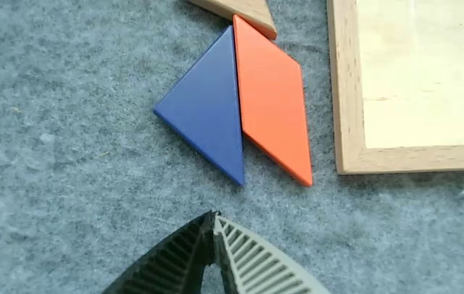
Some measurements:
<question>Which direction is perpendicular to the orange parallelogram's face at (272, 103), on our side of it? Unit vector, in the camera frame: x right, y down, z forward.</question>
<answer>[0.03, -0.17, -0.99]</answer>
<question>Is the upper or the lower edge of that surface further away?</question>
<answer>The upper edge</answer>
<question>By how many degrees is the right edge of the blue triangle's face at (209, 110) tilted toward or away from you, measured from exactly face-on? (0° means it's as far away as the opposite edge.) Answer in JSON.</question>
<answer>{"direction": "toward", "degrees": 4}</answer>
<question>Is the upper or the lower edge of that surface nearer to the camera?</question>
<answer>The lower edge</answer>
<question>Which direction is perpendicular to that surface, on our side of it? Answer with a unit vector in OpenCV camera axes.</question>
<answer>[0.00, -0.19, -0.98]</answer>
